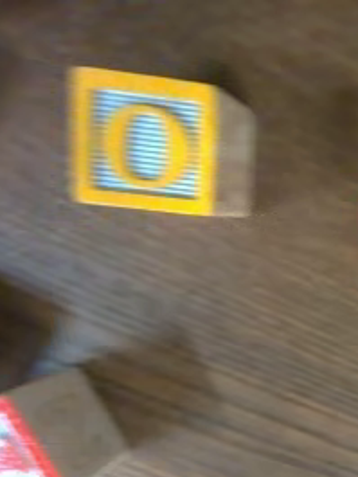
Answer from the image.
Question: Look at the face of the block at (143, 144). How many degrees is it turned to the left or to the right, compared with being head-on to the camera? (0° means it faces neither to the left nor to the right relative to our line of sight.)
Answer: 24 degrees left

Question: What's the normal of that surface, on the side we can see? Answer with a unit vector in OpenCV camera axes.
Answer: x=-0.36, y=0.03, z=-0.93

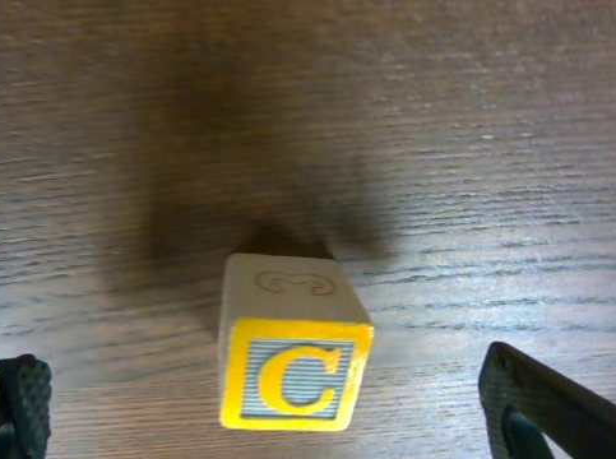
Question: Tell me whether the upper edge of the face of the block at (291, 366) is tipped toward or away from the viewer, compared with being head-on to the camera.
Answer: toward

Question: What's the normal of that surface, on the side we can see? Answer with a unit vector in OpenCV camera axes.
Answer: x=0.19, y=0.34, z=-0.92

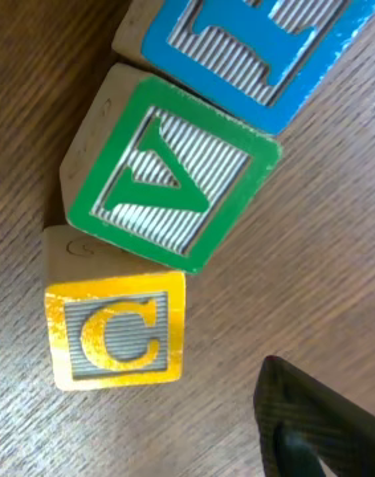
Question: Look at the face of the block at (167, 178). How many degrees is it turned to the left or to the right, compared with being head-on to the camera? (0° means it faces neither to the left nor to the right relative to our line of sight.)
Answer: 16 degrees right

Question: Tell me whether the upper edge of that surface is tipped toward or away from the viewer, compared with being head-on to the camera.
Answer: toward

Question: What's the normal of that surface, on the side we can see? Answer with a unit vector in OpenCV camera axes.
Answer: x=0.29, y=0.43, z=-0.85

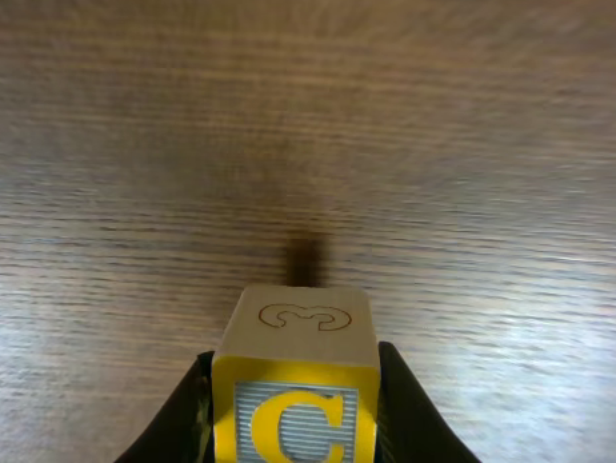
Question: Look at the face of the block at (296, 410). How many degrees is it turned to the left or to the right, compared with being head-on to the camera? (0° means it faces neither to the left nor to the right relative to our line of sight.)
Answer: 4 degrees left

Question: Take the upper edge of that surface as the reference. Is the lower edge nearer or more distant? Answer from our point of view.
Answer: more distant

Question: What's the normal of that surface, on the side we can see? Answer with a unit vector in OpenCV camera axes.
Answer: x=-0.03, y=0.21, z=-0.98

